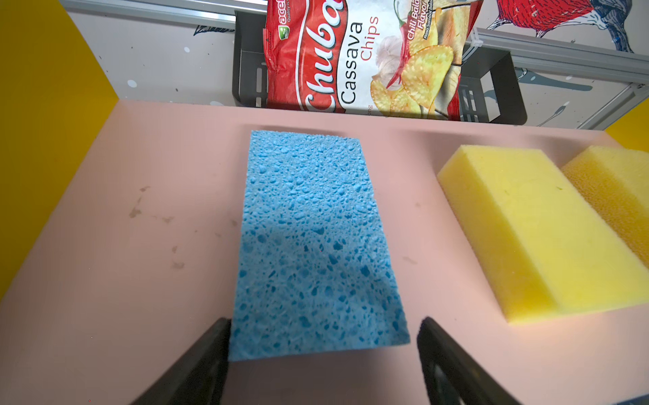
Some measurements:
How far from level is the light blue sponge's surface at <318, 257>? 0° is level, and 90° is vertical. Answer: 1°
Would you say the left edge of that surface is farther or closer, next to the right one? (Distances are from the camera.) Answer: closer
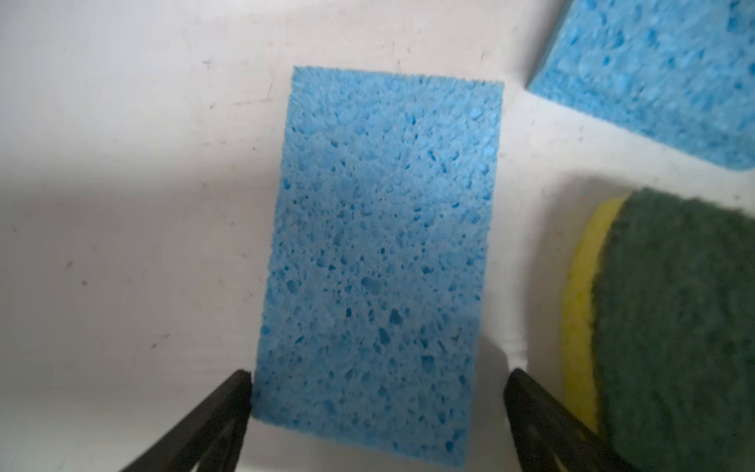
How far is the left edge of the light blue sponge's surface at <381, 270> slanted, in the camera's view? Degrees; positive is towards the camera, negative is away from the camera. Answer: -4
